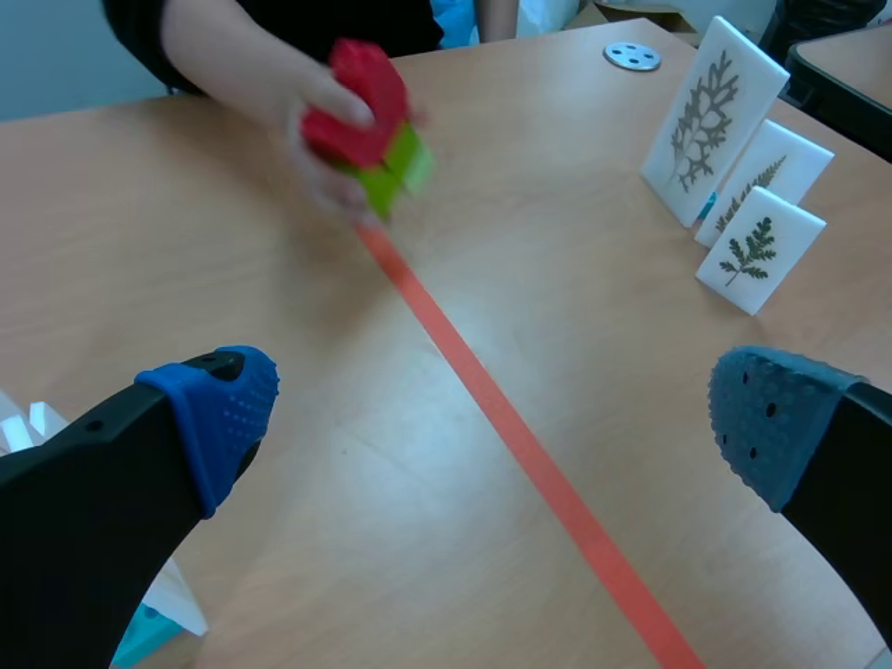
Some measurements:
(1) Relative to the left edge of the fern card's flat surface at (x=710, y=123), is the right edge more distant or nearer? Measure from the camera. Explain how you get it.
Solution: Normal (right, down, forward): x=-0.93, y=0.12, z=-0.33
Result: Nearer
